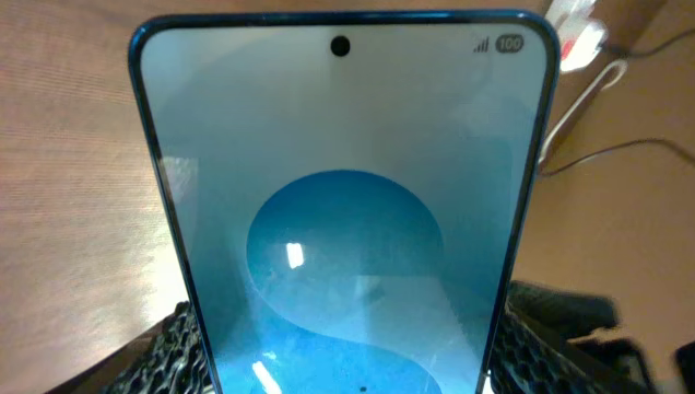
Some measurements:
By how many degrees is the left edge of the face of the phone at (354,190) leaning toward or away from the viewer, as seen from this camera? 0 degrees
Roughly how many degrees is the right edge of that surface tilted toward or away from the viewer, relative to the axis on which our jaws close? 1 degree toward
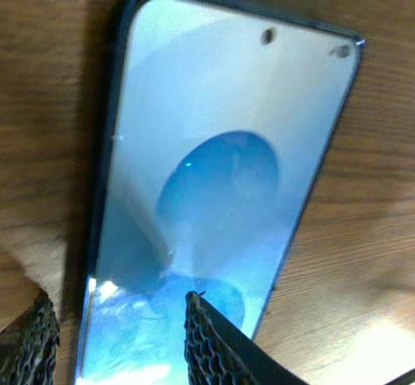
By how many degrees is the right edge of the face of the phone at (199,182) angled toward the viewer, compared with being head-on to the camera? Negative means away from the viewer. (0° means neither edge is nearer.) -40
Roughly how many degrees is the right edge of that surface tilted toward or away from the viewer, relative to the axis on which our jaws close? 25 degrees away
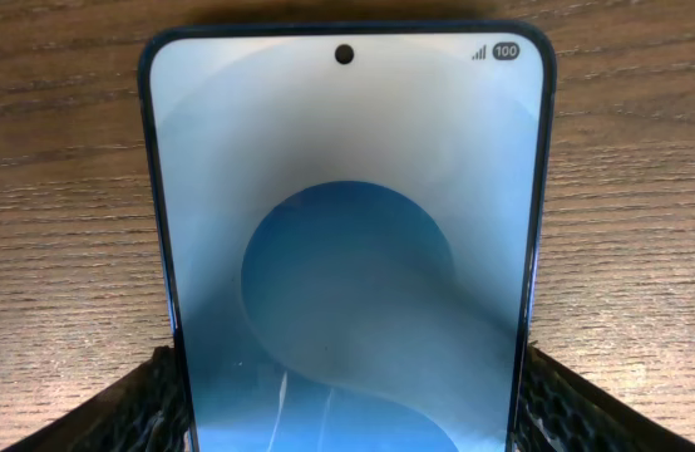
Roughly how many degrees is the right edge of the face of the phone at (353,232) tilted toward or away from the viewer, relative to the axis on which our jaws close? 1 degree away
